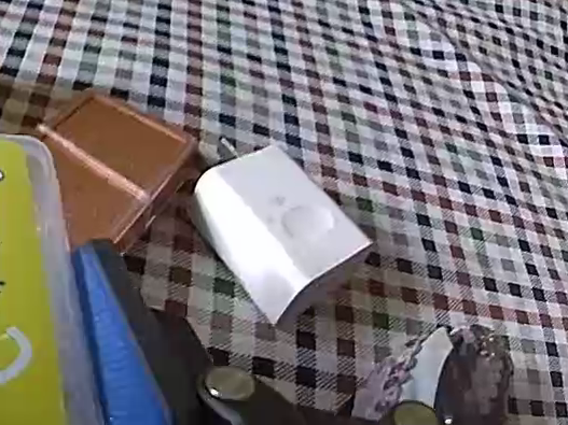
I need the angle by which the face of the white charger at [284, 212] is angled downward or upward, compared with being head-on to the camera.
45° upward
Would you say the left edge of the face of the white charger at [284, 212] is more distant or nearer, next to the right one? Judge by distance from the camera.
nearer
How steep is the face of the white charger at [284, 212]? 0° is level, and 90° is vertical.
2°
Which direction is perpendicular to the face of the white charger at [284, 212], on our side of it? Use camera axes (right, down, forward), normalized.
(0.37, -0.66, -0.65)
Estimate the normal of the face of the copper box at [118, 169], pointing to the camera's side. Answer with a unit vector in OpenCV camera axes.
(0.35, -0.66, -0.66)
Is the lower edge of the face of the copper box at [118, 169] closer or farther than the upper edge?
closer
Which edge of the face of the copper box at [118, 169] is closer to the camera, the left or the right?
the left edge
